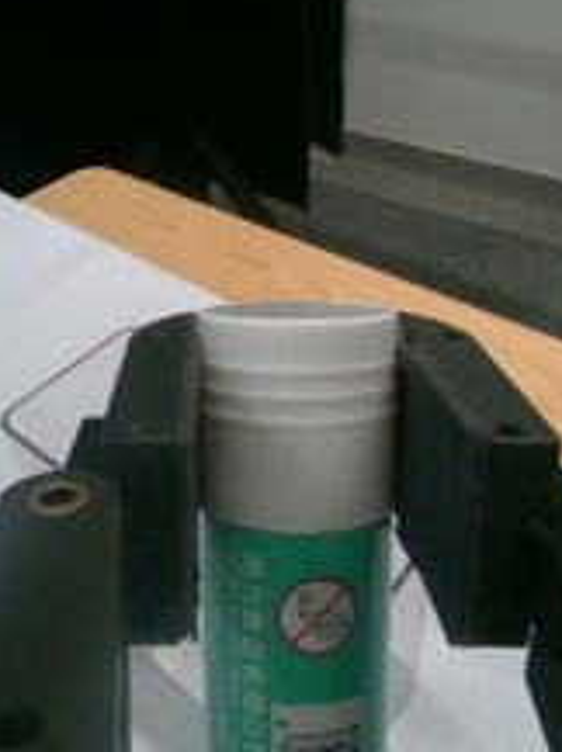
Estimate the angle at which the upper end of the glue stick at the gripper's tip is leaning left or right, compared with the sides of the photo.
left by 1 degree
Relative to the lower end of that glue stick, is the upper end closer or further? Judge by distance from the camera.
closer
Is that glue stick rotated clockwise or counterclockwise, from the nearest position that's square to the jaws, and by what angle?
counterclockwise by 2 degrees
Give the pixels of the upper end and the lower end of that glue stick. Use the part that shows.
(293, 302) and (301, 751)
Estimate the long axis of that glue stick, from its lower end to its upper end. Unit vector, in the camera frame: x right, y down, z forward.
(-0.02, -0.99, -0.12)
